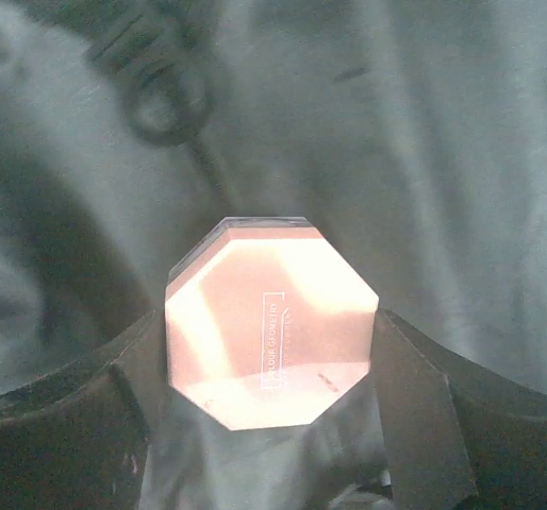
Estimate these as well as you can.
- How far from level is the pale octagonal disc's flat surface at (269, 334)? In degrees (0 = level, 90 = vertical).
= 3°
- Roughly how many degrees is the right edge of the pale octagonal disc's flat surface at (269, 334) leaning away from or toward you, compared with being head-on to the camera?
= 7° away
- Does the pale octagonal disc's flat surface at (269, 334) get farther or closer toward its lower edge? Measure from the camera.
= Farther
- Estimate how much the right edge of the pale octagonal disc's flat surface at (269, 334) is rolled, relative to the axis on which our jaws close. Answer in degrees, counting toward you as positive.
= -6
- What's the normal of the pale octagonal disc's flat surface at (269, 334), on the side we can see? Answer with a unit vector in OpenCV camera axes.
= x=0.11, y=0.29, z=-0.95
